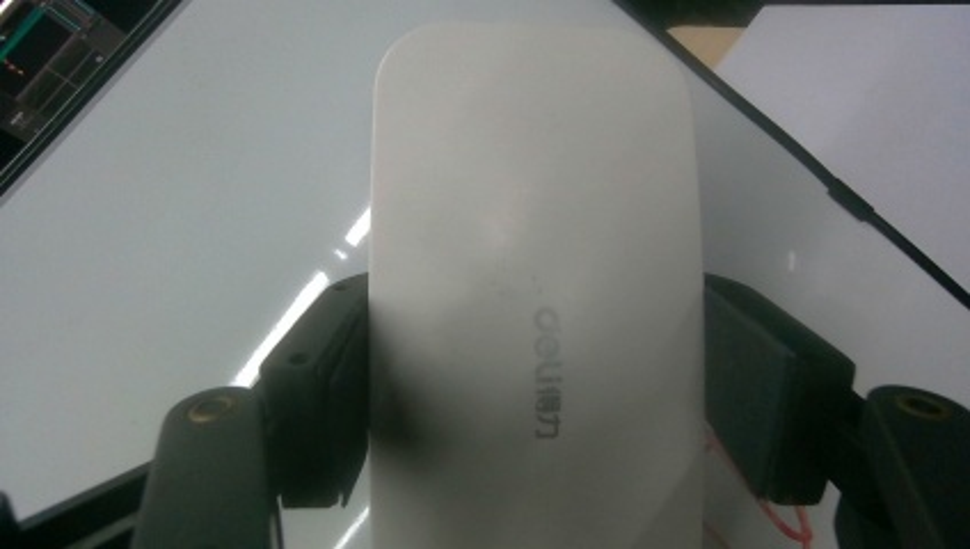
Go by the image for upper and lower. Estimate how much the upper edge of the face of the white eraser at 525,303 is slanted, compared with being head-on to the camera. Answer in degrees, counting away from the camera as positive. 1
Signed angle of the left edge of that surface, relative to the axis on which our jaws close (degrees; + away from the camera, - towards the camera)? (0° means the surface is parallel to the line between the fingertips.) -3
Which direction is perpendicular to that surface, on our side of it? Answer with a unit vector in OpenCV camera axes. (0.06, -0.08, -1.00)
